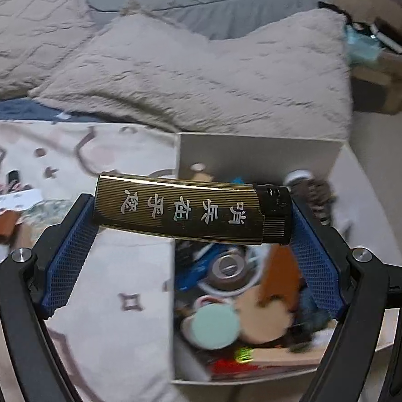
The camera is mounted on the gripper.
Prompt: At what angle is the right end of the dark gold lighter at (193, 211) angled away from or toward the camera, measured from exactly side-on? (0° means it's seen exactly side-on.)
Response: 5 deg toward

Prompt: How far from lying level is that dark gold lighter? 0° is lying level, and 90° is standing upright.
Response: 5 deg

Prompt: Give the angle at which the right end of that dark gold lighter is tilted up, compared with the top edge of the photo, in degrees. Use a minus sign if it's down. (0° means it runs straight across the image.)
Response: -7

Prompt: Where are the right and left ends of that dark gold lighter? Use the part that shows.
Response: (293, 219) and (94, 196)

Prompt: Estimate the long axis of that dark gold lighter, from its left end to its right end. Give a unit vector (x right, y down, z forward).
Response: x=0.99, y=0.11, z=-0.05

